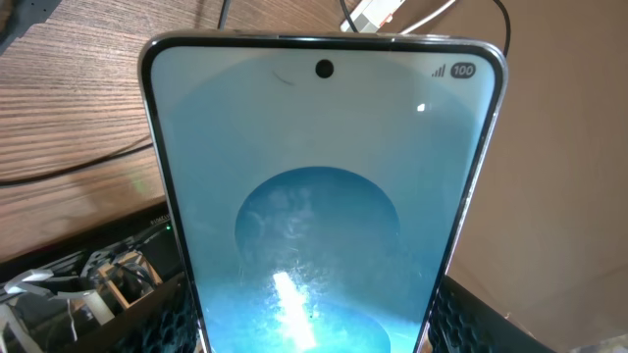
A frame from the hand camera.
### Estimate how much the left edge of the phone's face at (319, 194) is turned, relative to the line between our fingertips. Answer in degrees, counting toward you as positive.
1

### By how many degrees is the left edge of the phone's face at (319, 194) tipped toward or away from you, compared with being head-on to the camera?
Toward by 1°

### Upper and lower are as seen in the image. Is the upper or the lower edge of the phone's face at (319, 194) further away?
Lower

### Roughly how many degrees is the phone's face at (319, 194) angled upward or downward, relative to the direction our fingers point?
0°

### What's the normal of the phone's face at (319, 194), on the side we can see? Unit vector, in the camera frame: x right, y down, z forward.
[0.01, 0.44, -0.90]

